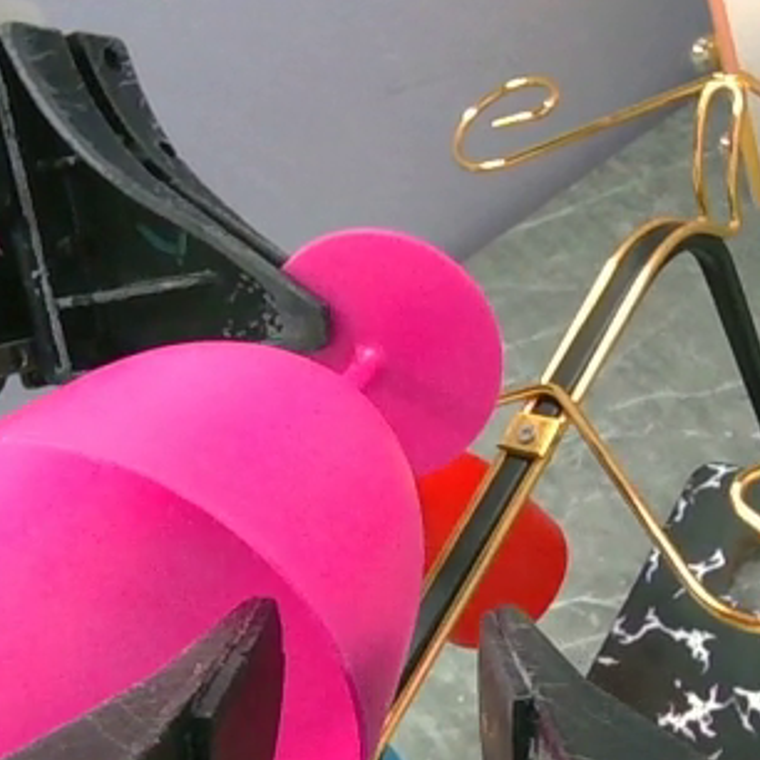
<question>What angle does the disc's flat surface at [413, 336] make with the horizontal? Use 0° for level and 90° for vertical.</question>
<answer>64°.</answer>
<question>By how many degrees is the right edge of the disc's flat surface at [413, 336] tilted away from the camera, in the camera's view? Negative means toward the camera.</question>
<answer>-3</answer>
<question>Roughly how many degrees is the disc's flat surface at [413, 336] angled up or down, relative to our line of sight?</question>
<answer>Down by 19°.</answer>
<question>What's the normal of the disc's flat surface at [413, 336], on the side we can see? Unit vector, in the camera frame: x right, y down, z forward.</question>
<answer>(-0.08, 0.37, -0.92)</answer>
